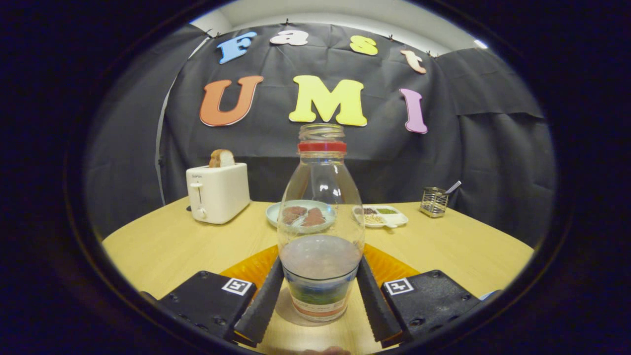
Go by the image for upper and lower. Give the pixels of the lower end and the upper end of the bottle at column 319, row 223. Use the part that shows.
column 318, row 321 and column 320, row 123
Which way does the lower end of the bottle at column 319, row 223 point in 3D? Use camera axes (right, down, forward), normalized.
[-0.01, 1.00, -0.05]
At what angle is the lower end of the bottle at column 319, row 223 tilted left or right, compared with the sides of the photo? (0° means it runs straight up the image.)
1° left
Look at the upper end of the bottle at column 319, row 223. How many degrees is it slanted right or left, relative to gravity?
2° left
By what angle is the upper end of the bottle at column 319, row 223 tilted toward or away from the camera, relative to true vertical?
11° away from the camera
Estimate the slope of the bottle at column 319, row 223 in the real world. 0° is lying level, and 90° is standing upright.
79°
